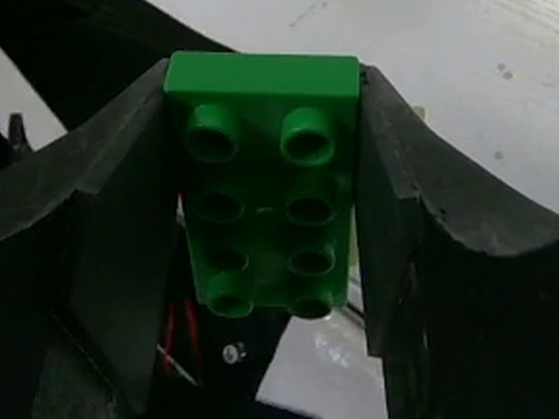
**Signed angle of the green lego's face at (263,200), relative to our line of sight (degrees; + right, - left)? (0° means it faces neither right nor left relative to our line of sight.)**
-8

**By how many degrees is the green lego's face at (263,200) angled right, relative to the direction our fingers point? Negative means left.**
-3

